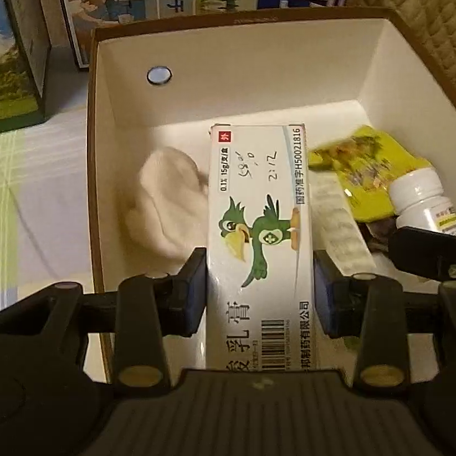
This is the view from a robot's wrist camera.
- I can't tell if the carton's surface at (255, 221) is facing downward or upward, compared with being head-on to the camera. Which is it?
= up
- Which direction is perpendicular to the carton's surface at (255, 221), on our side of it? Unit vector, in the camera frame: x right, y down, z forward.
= x=-0.04, y=-0.26, z=-0.97
